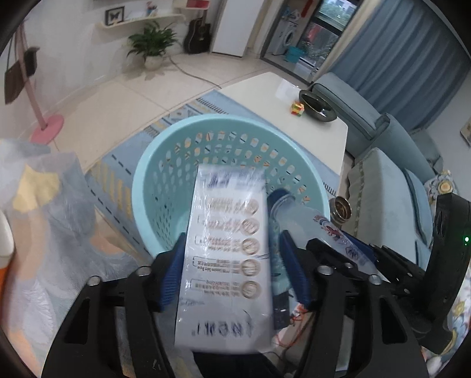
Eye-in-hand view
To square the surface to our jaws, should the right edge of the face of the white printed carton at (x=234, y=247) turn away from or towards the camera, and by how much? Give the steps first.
Normal (right, down, forward): x=0.10, y=-0.55, z=-0.83
Line between the fingertips: x=1.00, y=0.01, z=0.01
Result: turn it 5 degrees towards the camera

